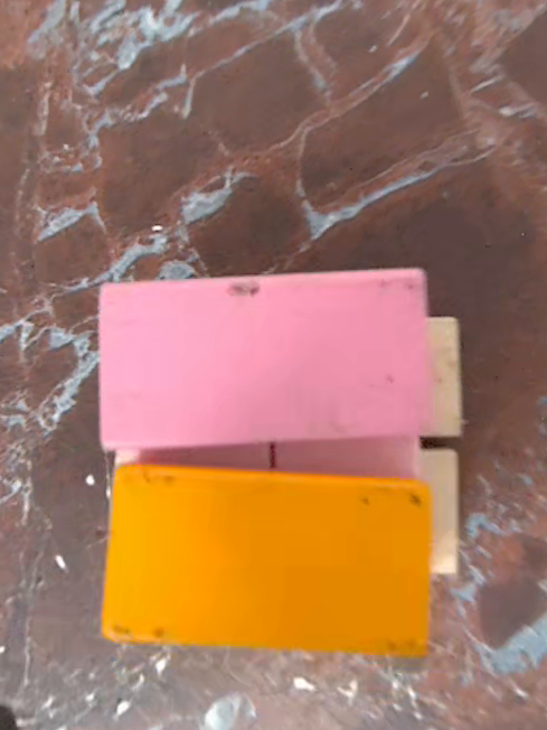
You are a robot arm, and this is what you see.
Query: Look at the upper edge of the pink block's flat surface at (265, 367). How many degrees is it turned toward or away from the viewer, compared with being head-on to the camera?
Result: 1° away from the viewer
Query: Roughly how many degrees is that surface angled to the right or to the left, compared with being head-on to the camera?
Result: 5° to the left
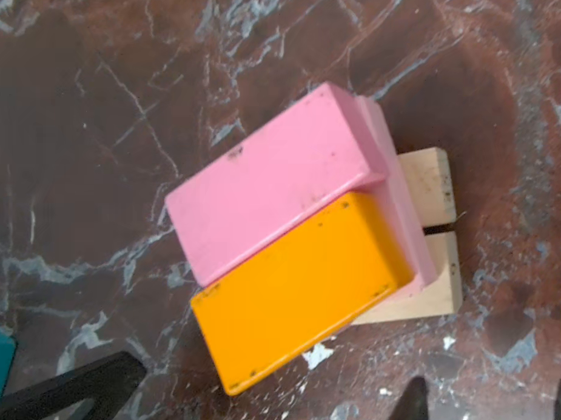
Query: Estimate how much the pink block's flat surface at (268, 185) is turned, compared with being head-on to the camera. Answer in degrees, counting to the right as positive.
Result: -38
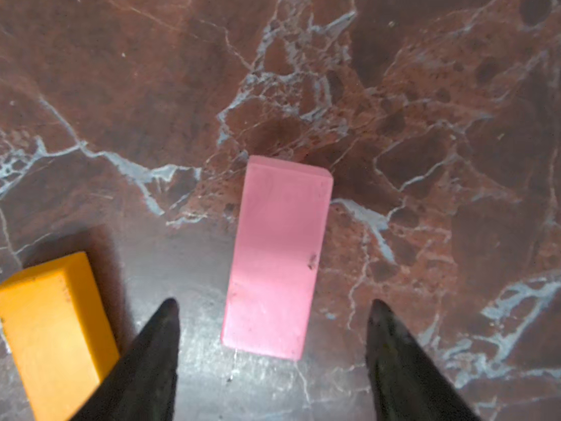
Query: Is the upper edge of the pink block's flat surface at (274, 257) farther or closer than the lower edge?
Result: Closer
